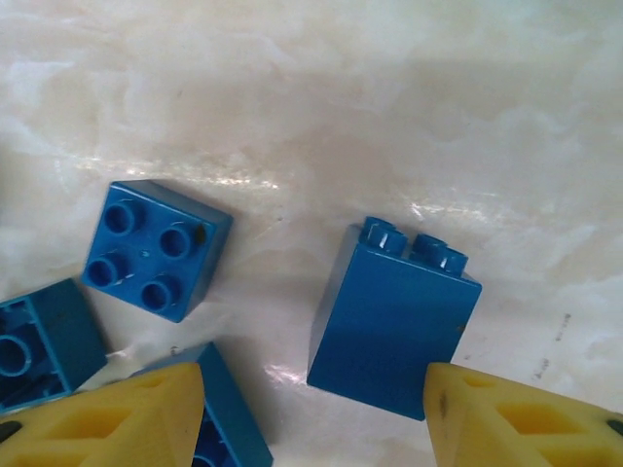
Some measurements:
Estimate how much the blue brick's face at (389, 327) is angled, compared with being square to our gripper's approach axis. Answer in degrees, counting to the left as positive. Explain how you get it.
Normal (right, down, forward): [-0.03, 0.14, -0.99]
Fingers: [0.00, -0.43, 0.91]
Result: 2
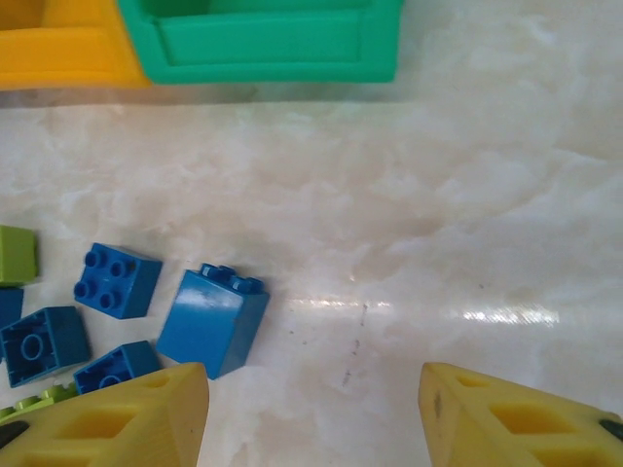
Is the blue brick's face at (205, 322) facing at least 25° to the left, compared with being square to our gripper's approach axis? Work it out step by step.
Normal (right, down, forward): [-0.20, -0.13, -0.97]
Fingers: [0.00, -0.43, 0.91]
Result: no
